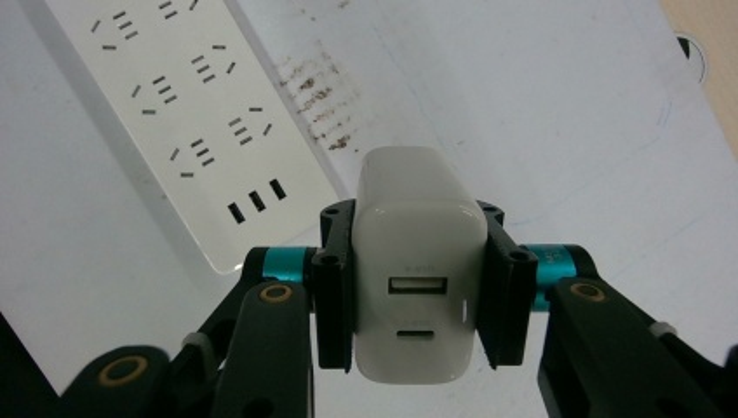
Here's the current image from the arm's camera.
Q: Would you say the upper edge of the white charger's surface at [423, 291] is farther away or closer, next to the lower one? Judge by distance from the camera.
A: Closer.
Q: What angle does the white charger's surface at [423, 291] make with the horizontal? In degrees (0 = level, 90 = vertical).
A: 17 degrees.
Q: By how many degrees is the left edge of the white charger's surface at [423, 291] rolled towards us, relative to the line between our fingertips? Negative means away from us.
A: 2
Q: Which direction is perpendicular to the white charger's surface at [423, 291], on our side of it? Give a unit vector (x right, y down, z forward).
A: [0.04, 0.30, -0.95]
